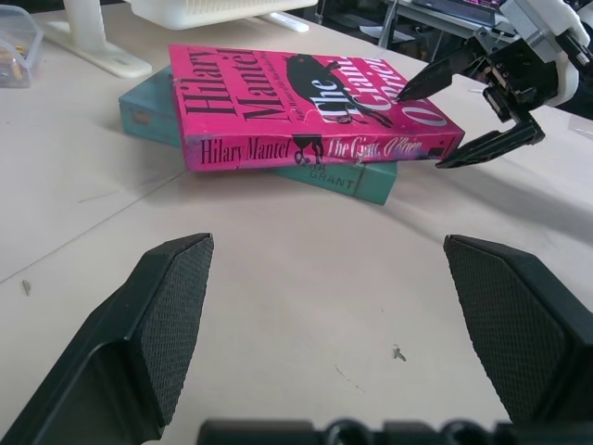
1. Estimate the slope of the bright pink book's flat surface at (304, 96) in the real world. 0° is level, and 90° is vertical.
2 degrees
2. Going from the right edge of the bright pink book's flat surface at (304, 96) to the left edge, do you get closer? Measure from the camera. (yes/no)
yes
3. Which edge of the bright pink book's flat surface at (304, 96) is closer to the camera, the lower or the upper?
the lower edge
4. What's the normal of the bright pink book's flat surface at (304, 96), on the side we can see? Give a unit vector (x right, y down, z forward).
x=0.19, y=-0.71, z=-0.68
